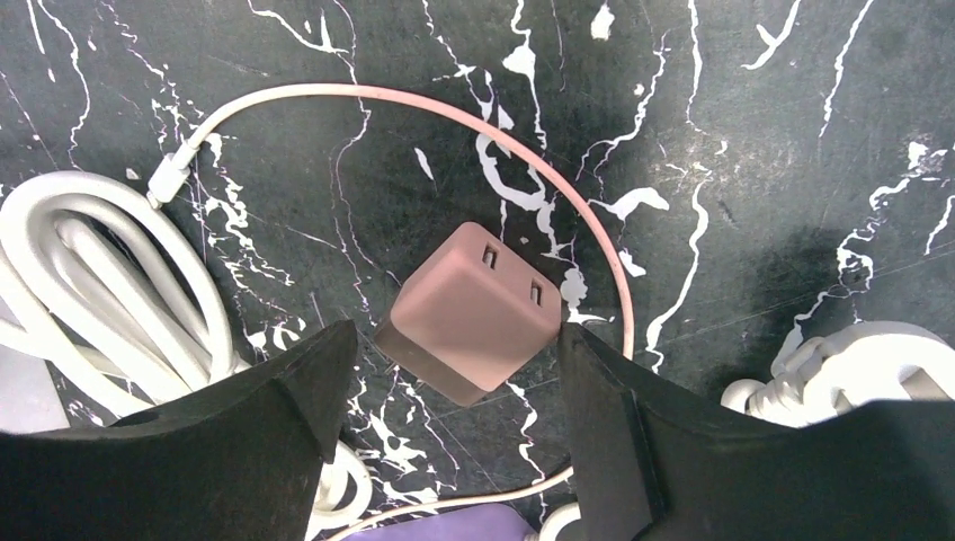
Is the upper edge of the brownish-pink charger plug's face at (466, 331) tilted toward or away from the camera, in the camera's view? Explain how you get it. Normal (right, down, forward): (-0.04, 0.50, -0.86)
Result: toward the camera
